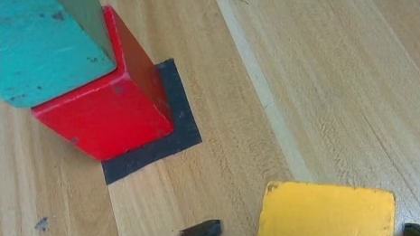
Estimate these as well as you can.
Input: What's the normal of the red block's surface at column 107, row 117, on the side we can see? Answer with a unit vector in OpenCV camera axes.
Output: x=0.24, y=0.73, z=-0.64
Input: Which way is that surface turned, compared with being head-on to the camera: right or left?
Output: Right
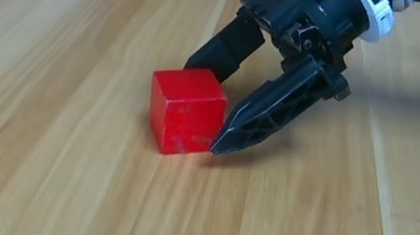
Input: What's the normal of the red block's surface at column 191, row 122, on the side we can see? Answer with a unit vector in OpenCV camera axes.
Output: x=0.25, y=0.50, z=-0.83
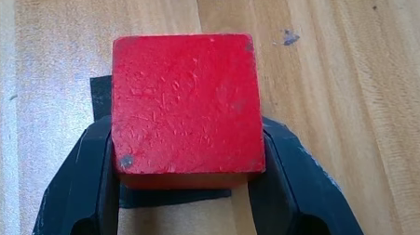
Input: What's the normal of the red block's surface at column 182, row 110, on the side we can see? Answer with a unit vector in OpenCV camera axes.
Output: x=0.12, y=-0.28, z=-0.95
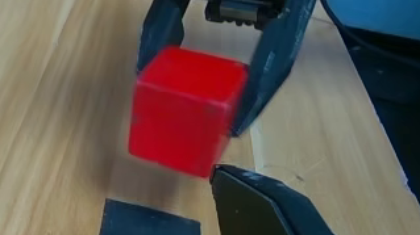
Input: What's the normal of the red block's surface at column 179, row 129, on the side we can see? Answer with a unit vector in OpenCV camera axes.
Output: x=-0.25, y=0.45, z=-0.86
